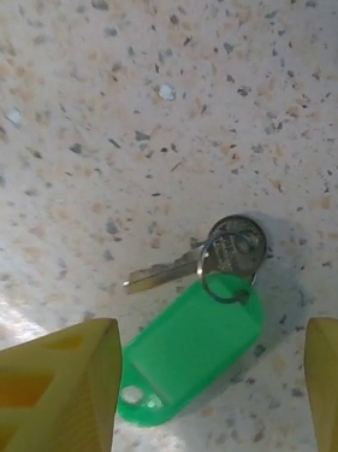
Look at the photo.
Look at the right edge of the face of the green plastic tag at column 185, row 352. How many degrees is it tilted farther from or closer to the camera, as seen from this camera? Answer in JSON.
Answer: {"direction": "closer", "degrees": 3}
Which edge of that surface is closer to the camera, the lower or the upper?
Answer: the upper edge
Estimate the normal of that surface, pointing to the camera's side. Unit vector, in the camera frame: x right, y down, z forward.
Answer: (-0.09, 0.07, -0.99)
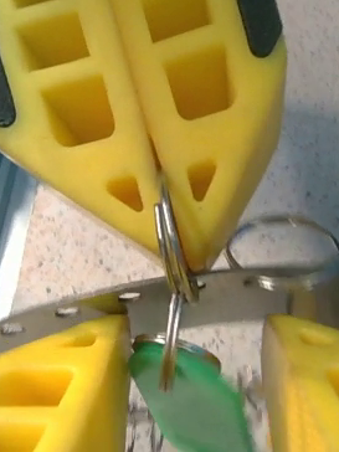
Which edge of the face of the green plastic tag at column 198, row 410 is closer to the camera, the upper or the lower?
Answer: the upper edge
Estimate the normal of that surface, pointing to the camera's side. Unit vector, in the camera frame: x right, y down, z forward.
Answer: (-0.15, 0.65, -0.75)
